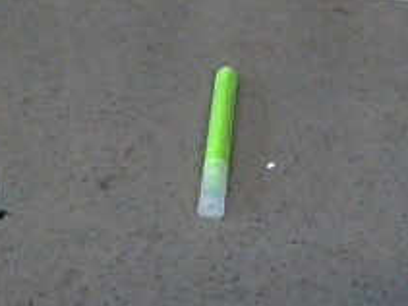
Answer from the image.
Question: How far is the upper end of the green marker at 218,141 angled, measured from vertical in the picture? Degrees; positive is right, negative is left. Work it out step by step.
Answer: Ends: upper 227,66; lower 209,218
Result: 7

